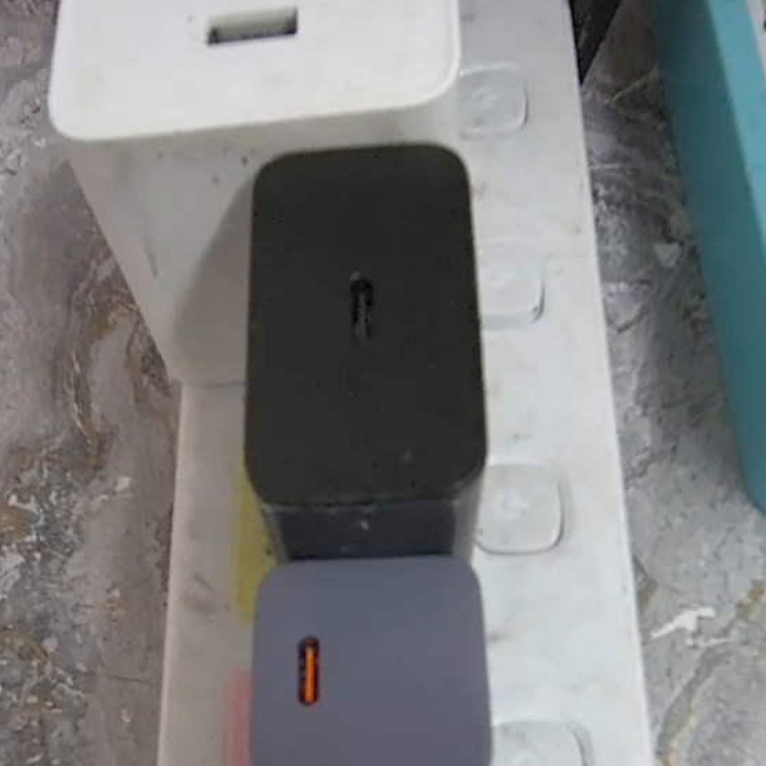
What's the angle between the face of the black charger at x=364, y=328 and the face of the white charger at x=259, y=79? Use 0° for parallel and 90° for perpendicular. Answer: 5°.
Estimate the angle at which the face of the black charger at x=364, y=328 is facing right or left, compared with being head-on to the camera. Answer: 7° left.
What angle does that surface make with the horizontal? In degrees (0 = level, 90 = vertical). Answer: 5°.
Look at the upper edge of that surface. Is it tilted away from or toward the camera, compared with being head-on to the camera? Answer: Away.
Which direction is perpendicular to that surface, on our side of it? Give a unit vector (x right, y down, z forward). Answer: x=-0.07, y=-0.57, z=-0.82
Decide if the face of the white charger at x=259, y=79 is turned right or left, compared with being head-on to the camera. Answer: Left.
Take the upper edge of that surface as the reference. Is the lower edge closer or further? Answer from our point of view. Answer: Closer.
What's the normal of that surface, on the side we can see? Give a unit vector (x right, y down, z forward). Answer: x=-0.09, y=-0.49, z=-0.87
